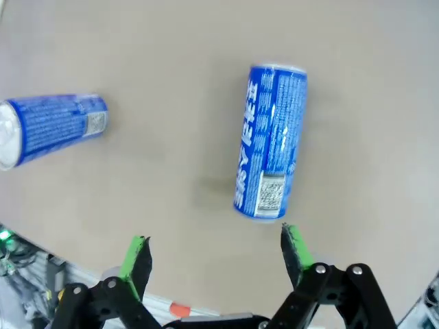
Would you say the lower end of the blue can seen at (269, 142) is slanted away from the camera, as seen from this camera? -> Yes
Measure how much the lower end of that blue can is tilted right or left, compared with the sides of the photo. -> 8 degrees left
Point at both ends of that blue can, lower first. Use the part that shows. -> (257, 218) and (278, 65)
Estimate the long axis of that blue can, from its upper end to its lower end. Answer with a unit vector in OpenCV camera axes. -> [-0.09, 0.96, 0.26]
